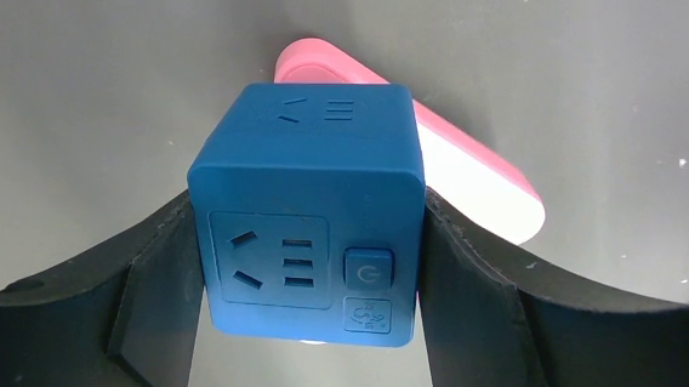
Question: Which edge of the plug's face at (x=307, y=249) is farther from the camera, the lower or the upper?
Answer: the lower edge

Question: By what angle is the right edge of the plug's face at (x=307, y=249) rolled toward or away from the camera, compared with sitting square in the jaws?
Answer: 6 degrees toward the camera

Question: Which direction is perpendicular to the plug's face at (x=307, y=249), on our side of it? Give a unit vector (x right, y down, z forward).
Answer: x=-0.06, y=0.49, z=-0.87

